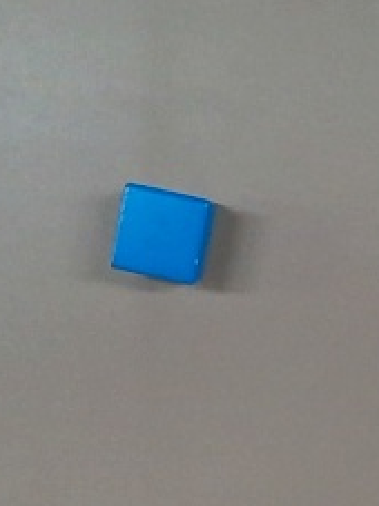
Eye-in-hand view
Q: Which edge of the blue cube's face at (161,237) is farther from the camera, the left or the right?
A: The left edge
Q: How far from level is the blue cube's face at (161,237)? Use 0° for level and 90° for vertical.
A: 1 degree
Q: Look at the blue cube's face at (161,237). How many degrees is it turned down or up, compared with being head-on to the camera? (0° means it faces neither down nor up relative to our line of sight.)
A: Down by 2 degrees
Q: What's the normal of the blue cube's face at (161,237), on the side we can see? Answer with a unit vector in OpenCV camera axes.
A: x=-0.14, y=0.05, z=-0.99
